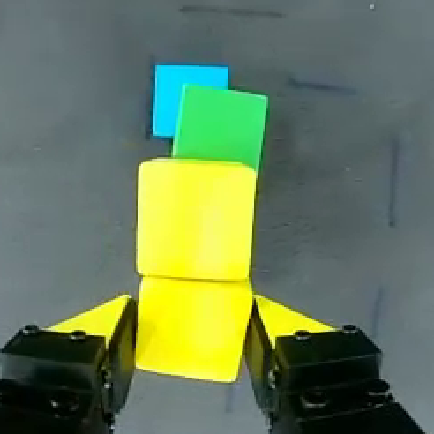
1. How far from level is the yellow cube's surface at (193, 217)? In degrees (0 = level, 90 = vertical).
2°
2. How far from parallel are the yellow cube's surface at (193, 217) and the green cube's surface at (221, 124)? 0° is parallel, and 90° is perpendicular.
0°
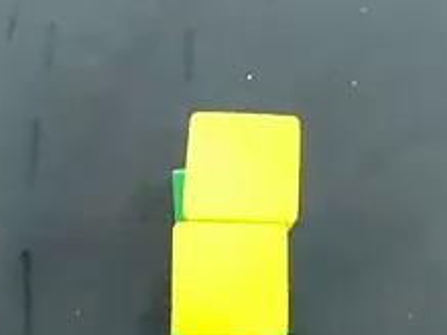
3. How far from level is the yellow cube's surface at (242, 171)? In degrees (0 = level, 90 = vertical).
2°
